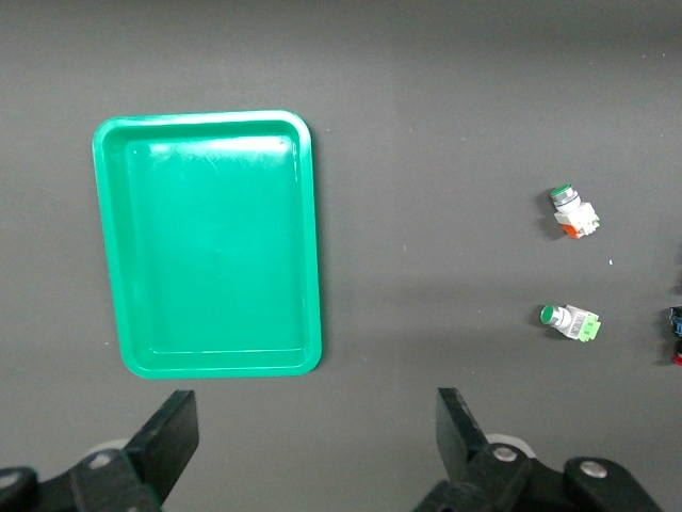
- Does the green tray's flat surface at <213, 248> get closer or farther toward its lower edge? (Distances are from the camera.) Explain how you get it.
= Normal (right, down, forward): [-0.03, 0.16, -0.99]
Result: Farther.
